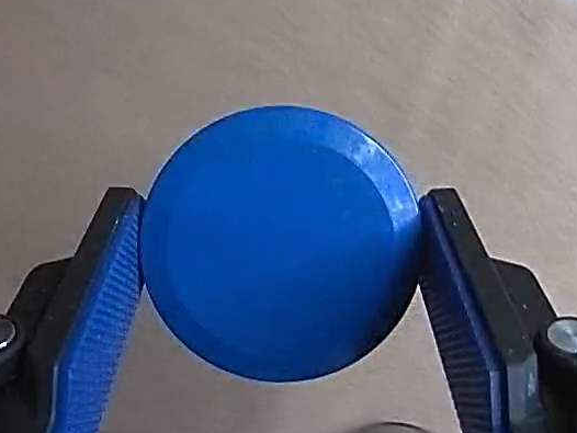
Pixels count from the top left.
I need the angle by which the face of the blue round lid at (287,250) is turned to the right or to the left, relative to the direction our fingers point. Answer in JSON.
{"direction": "left", "degrees": 3}
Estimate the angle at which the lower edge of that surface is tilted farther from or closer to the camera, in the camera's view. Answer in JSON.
{"direction": "farther", "degrees": 10}
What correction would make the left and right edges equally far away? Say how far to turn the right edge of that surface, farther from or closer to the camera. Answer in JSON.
{"turn": "farther", "degrees": 1}
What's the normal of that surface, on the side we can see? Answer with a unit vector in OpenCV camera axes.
(-0.02, 0.12, -0.99)
